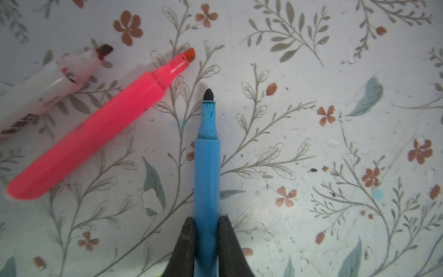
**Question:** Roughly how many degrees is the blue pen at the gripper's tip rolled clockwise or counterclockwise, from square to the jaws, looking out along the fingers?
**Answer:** 1° CW.

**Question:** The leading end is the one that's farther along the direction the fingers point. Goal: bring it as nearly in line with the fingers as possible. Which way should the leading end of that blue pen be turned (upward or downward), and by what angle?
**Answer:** Turn it 62° down.

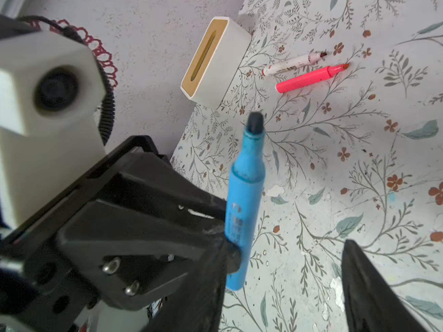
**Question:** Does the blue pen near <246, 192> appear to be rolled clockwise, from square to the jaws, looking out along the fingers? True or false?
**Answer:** True.

